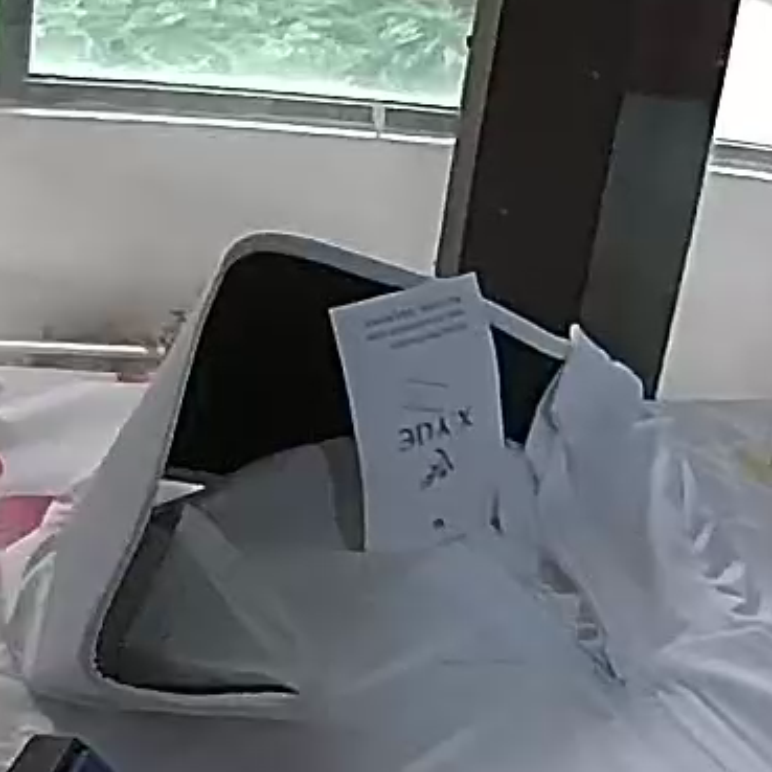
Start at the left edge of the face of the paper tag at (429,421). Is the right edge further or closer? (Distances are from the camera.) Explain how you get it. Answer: Normal (right, down, forward): x=0.59, y=0.02, z=-0.81
Result: Further.
